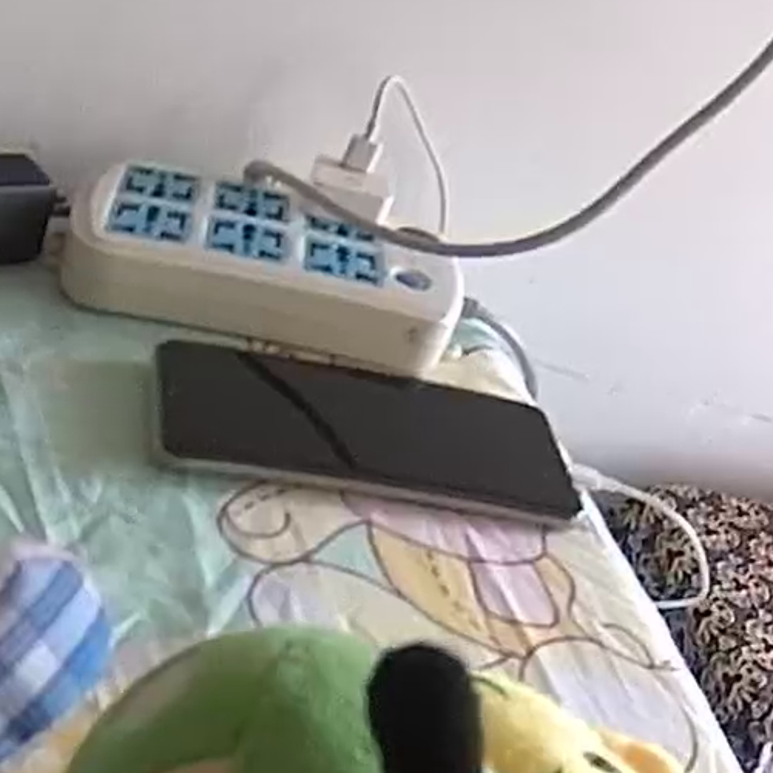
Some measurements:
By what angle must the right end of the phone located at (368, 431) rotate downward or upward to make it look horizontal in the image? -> turn it upward by 12°
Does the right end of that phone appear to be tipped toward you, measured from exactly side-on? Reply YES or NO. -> NO
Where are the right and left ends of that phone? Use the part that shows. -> (587, 483) and (146, 392)
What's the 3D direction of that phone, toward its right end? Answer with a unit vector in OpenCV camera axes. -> x=0.94, y=0.22, z=0.26
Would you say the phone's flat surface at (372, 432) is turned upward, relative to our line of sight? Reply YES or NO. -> YES
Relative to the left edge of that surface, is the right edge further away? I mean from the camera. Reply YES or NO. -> YES
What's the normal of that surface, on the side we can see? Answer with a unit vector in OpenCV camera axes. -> x=0.33, y=-0.80, z=-0.51
